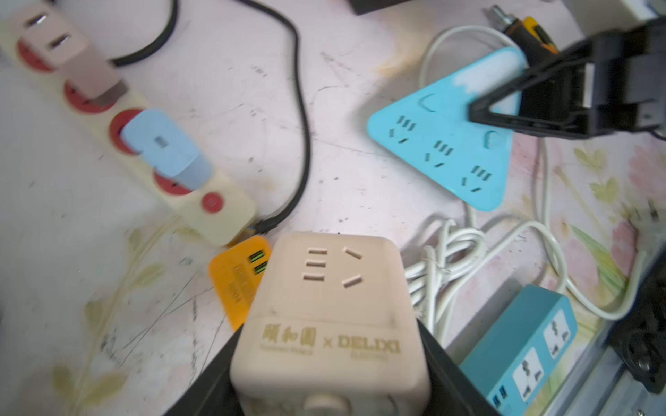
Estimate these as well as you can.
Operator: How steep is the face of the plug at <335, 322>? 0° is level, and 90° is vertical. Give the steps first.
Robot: Normal (right, down, forward): x=0.04, y=-0.80, z=-0.59
Up: x=0.22, y=-0.19, z=-0.96
Result: 43 degrees
